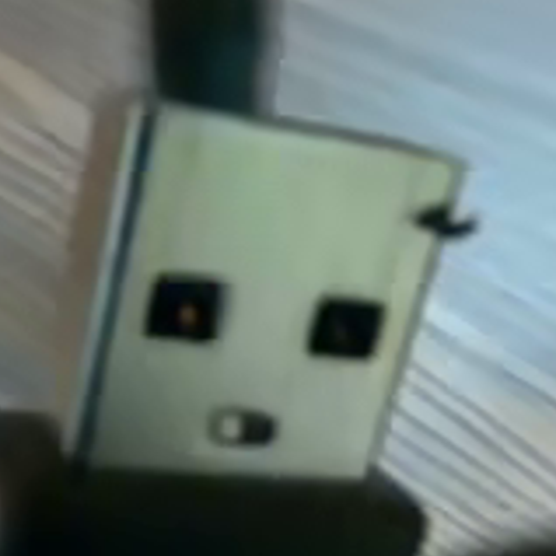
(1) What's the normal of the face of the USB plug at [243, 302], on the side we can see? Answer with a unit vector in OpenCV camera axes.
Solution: x=0.35, y=0.09, z=-0.93
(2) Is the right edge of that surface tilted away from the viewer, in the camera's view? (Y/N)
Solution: Y
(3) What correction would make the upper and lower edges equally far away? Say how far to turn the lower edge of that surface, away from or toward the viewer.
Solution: Turn it 7 deg toward the viewer.
